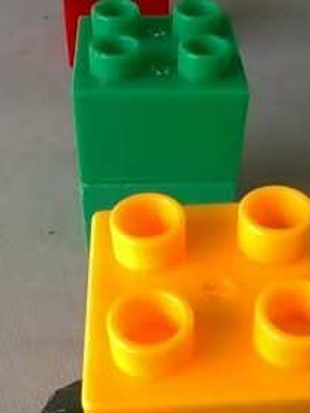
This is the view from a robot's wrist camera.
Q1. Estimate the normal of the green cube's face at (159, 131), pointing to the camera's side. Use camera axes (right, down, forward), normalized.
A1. (-0.07, 0.67, -0.74)

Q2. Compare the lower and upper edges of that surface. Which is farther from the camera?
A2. Lower

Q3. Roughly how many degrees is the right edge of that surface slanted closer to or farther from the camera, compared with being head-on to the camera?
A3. Closer by 4°

